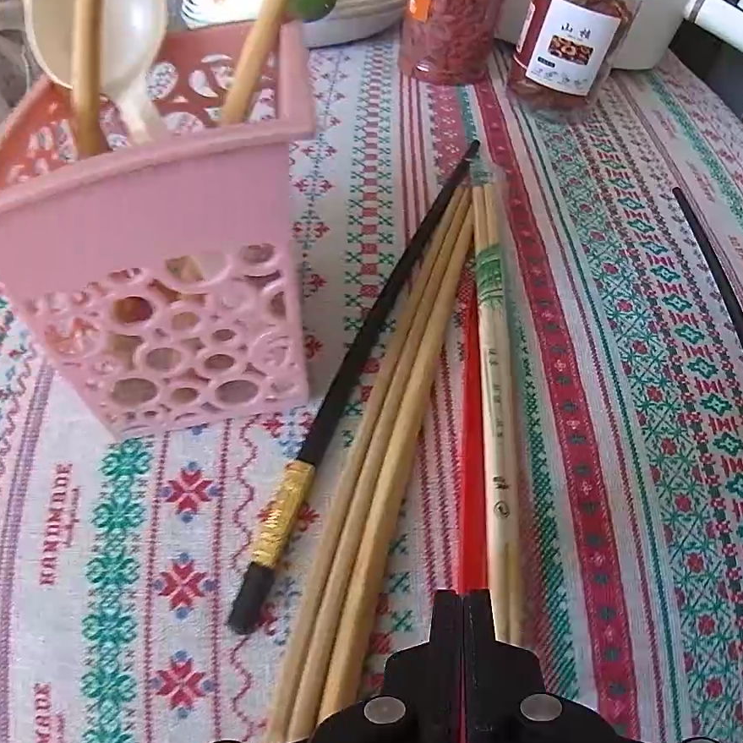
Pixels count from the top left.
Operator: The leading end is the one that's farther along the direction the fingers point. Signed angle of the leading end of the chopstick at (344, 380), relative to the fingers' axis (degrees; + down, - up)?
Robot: -48
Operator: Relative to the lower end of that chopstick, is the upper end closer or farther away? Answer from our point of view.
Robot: Farther away
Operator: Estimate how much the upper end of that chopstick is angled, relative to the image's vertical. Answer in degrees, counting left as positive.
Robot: -26
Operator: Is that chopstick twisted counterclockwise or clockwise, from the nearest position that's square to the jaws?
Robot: Clockwise
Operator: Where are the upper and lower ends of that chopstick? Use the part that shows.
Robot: (479, 142) and (235, 632)
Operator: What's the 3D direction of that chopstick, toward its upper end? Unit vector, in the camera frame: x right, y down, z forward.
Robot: x=0.36, y=-0.76, z=0.54
